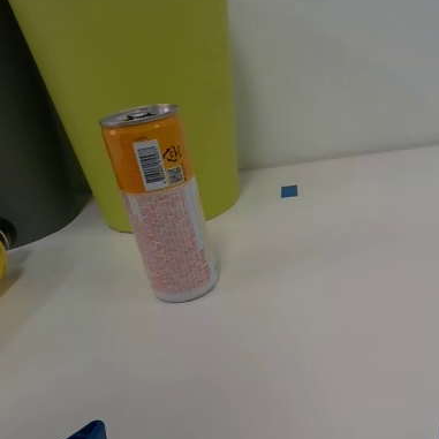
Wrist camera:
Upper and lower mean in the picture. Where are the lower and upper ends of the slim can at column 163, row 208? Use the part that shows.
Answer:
column 192, row 299 and column 132, row 108
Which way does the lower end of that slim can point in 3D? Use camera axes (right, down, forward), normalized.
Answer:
x=0.22, y=0.90, z=0.38
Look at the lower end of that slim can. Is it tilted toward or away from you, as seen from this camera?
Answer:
away from me
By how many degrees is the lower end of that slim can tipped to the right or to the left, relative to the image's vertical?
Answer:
18° to the right
